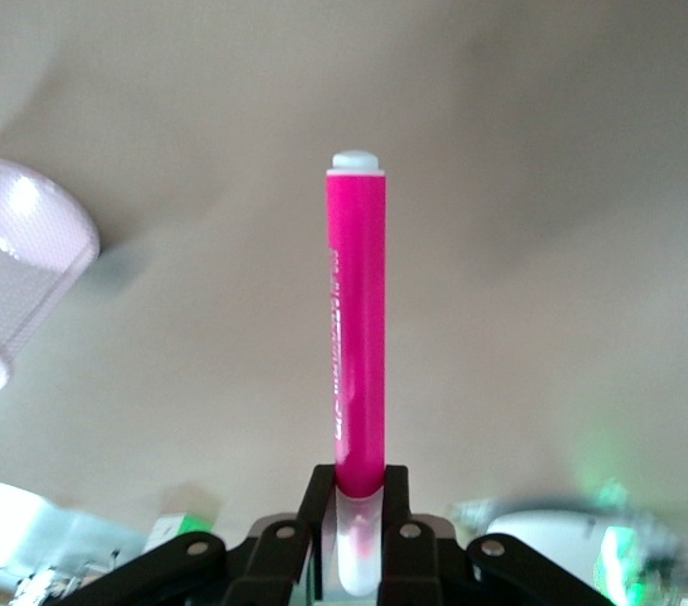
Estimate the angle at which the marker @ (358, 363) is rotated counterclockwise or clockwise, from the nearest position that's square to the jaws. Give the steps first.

Ends: lower (360, 595); upper (356, 152)
Axis, upper to lower (right, down, forward): x=0.02, y=0.93, z=0.36
Fingers: x=0.10, y=-0.08, z=0.99
Result: 2° CW

